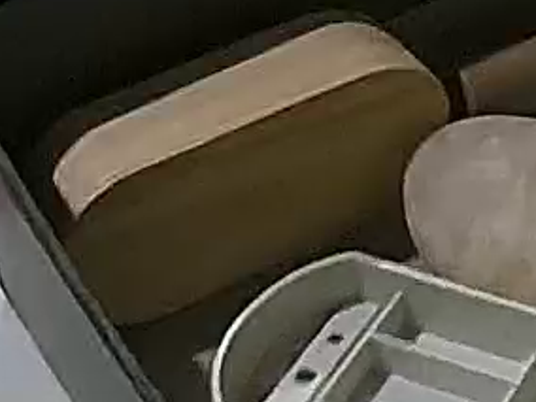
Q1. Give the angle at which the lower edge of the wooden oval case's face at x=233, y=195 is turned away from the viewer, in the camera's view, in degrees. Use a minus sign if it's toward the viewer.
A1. 32

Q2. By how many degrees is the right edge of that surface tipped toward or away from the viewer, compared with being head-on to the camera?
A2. 28 degrees away.

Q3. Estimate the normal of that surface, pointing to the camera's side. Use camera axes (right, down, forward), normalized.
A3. x=0.42, y=0.49, z=-0.76

